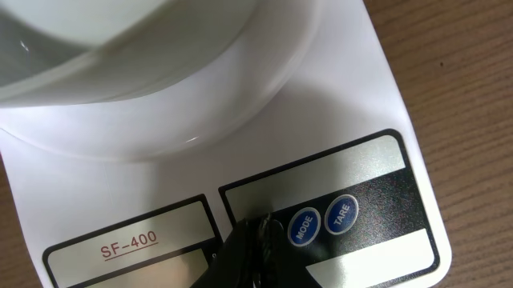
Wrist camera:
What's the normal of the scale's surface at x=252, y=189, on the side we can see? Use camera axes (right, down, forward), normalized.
[-0.04, 0.03, -1.00]

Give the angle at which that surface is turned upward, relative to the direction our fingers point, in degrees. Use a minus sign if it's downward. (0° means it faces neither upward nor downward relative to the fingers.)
24

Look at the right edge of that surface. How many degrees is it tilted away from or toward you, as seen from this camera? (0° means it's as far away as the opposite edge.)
3° toward

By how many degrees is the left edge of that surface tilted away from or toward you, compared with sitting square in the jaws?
2° away

